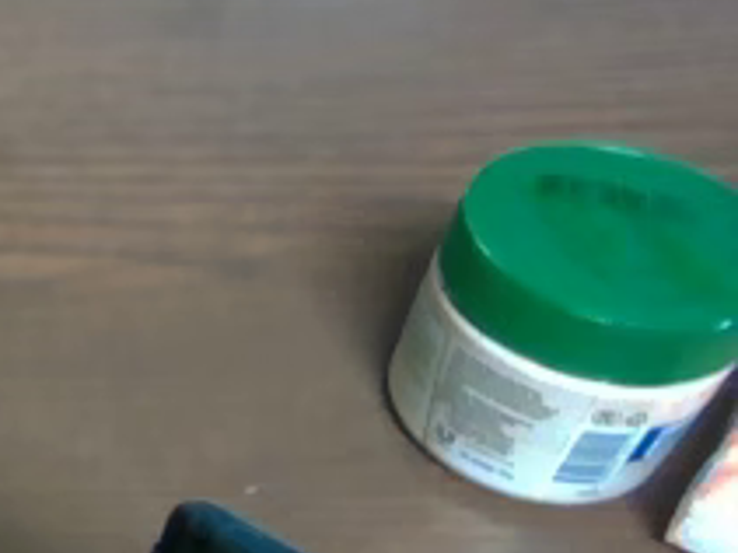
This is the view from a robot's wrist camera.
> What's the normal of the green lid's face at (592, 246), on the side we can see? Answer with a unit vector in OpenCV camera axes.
[0.19, -0.62, -0.76]
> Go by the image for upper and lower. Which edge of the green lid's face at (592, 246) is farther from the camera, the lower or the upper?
upper
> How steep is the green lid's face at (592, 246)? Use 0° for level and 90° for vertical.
3°
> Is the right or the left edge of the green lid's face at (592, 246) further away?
right
